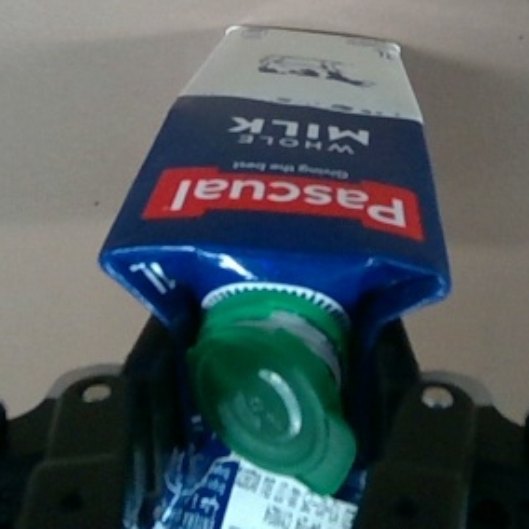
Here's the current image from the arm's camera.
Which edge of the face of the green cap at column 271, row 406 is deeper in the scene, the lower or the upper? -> lower
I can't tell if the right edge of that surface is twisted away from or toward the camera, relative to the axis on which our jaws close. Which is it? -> toward
